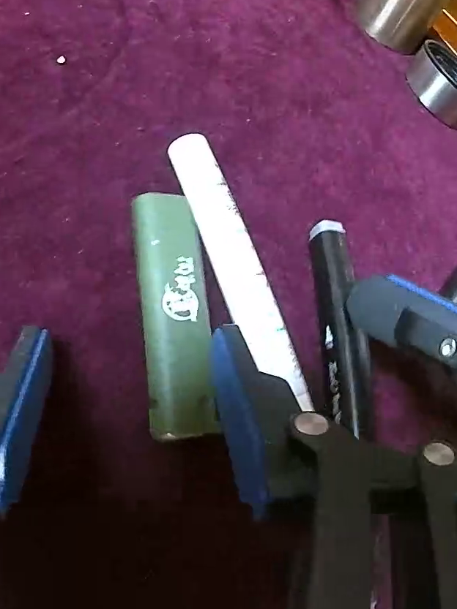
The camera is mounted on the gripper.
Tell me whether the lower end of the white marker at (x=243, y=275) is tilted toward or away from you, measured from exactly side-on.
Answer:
toward me
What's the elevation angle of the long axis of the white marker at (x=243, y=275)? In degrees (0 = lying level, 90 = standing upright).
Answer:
1°
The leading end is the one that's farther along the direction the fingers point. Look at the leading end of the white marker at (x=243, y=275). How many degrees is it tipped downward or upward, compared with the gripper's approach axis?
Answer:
upward by 45°
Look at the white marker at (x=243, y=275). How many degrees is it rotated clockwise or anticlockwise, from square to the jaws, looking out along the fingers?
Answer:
anticlockwise by 22°
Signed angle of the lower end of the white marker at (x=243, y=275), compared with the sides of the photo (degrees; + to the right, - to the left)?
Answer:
23
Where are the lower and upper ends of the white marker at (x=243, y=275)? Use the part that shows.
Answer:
(x=298, y=416) and (x=180, y=136)
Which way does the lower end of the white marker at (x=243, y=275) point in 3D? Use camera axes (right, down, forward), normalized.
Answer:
x=0.36, y=0.90, z=-0.24
